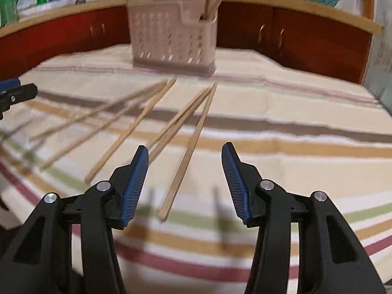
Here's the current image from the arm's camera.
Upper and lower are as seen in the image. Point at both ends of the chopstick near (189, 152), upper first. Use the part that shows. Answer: (216, 83) and (160, 220)
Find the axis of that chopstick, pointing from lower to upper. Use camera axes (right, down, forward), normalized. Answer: (0.25, -0.68, 0.69)
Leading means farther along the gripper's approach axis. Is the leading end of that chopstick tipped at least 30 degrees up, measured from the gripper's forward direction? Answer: No.
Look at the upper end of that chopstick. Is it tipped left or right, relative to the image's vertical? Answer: Right.
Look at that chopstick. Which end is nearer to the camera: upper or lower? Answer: Lower.
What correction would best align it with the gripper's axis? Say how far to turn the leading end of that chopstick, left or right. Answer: Turn it left by 18 degrees.
